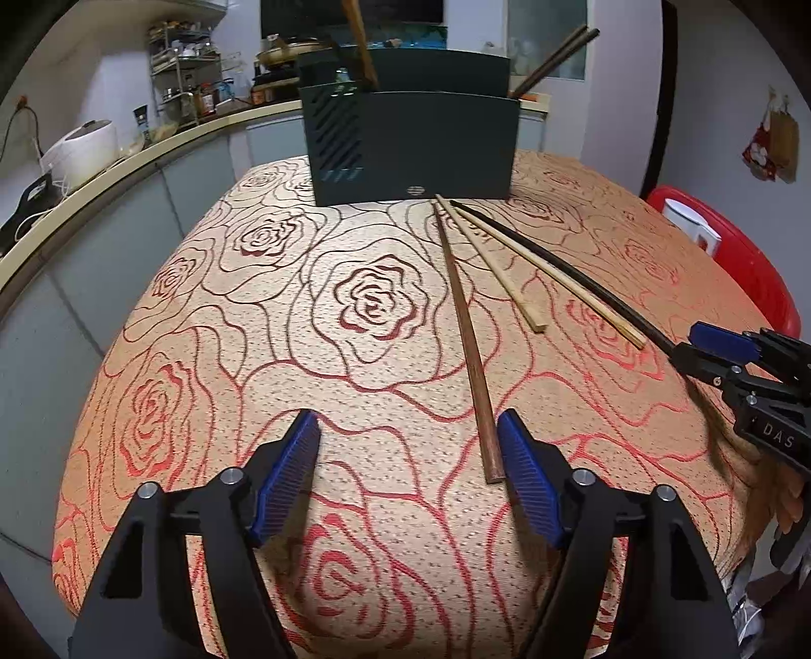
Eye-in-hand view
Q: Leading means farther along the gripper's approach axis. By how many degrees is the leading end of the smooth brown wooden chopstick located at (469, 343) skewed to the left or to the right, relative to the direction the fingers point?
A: Left by 1°.
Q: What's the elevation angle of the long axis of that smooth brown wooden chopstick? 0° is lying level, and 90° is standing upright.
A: 1°.
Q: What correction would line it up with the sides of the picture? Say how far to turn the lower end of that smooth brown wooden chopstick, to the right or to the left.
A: Turn it left by 12°.
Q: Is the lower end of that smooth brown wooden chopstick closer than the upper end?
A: Yes.
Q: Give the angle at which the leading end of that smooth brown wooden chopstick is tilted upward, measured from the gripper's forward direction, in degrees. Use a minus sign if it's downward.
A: 30
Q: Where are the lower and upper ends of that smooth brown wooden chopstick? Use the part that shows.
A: (495, 483) and (434, 204)
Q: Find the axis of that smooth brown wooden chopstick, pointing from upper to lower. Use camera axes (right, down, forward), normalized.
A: [0.02, 0.70, -0.72]
